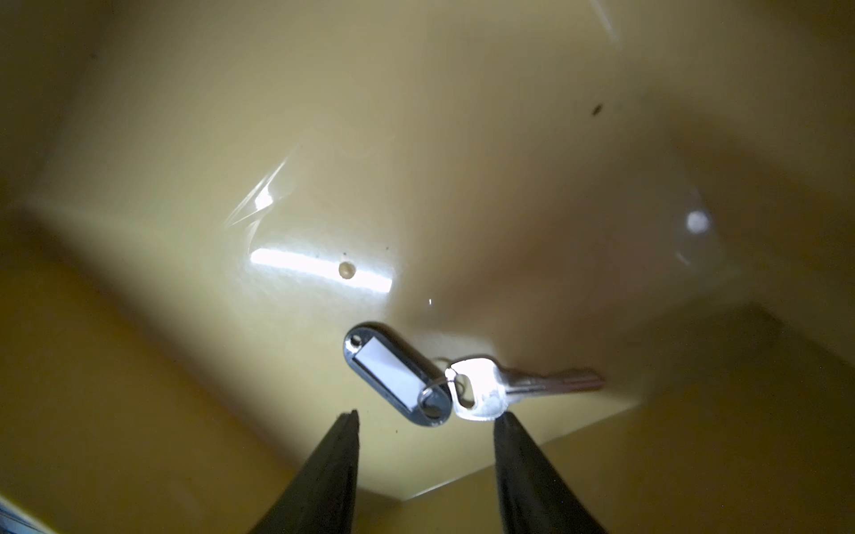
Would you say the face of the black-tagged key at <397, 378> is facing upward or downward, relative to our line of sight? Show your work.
Normal (right, down, forward): (-0.16, 0.35, -0.92)
Result: down
